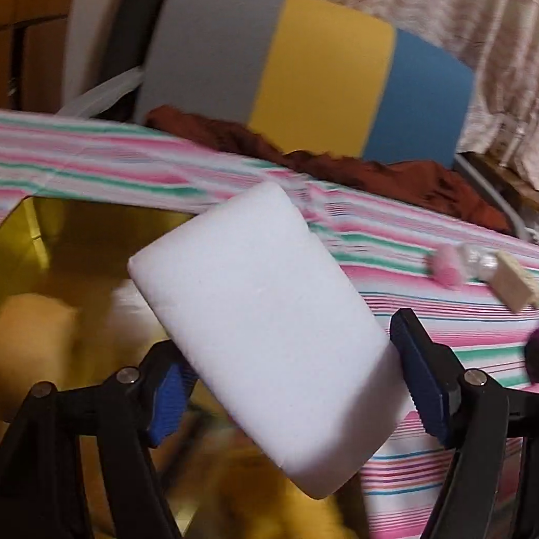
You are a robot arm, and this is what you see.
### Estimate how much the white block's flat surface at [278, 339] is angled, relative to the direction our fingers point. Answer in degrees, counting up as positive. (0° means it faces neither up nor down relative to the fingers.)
36

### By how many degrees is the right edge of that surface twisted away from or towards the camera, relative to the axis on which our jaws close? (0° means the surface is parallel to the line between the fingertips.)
Away from the camera by 20 degrees.

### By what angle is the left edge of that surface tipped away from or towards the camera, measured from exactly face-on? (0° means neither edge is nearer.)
Towards the camera by 17 degrees.

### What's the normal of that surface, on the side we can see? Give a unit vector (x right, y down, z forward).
[0.27, -0.20, -0.94]

